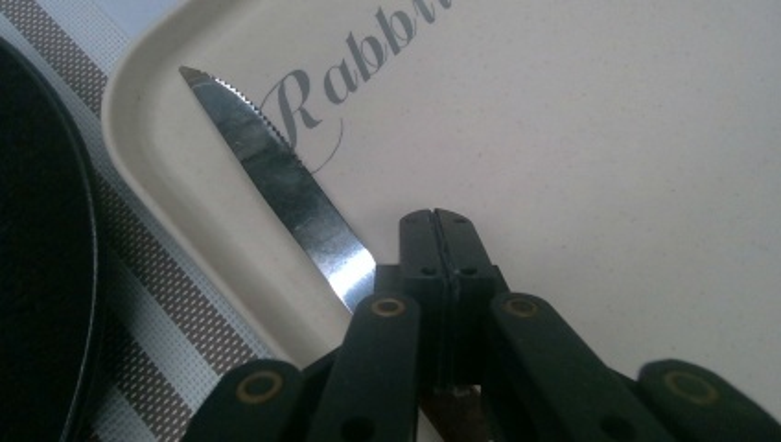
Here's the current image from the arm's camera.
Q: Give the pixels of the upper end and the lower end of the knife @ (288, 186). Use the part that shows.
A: (194, 59) and (370, 296)
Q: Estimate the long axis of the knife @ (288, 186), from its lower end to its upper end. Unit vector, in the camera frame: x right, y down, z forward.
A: (-0.61, -0.76, 0.22)
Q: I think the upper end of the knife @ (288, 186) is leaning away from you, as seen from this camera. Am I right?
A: Yes.
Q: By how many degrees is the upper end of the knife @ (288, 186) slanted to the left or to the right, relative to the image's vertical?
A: 37° left.
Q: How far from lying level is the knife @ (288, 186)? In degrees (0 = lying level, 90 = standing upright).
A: 0°.
